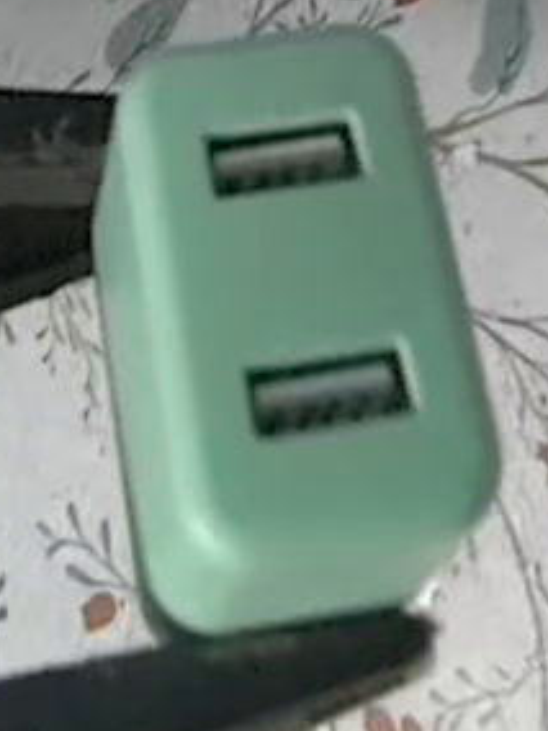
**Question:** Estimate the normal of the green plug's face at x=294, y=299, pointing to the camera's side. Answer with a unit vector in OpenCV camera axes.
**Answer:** [0.12, -0.26, -0.96]

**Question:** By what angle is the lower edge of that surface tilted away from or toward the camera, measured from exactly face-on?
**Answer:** Toward the camera by 17 degrees

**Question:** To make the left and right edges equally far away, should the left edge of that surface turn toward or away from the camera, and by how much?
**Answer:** Turn it away from the camera by 8 degrees

